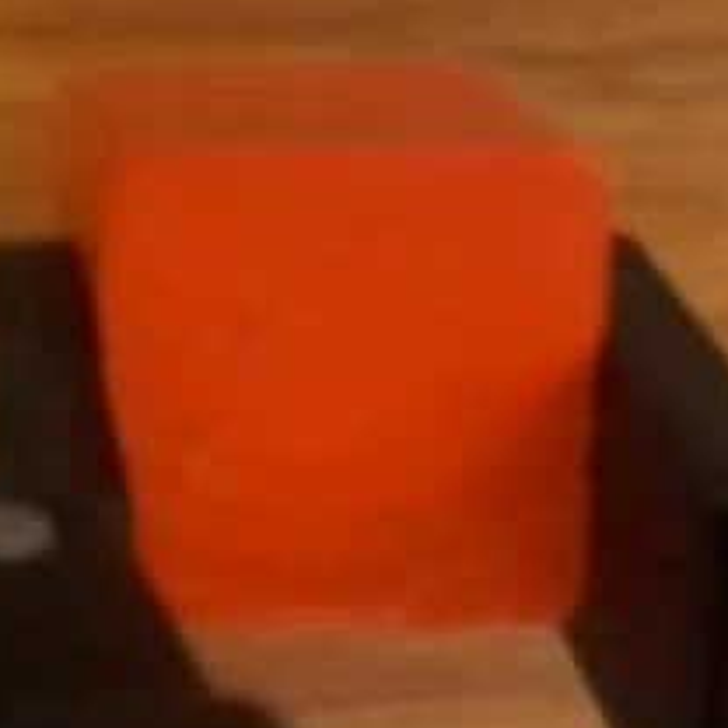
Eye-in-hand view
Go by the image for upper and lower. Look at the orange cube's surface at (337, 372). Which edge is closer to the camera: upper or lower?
upper

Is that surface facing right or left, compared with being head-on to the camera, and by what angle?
7 degrees right

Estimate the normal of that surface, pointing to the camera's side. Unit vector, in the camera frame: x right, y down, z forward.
(0.14, 0.25, -0.96)

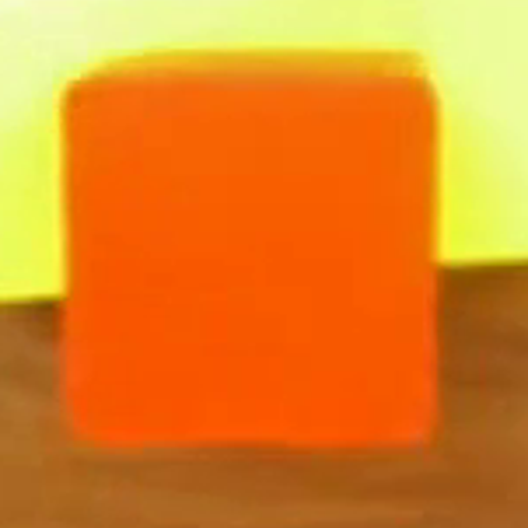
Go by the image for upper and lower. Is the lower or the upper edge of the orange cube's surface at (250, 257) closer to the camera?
upper

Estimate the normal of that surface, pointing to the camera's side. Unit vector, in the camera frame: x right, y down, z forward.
(-0.07, 0.21, -0.97)

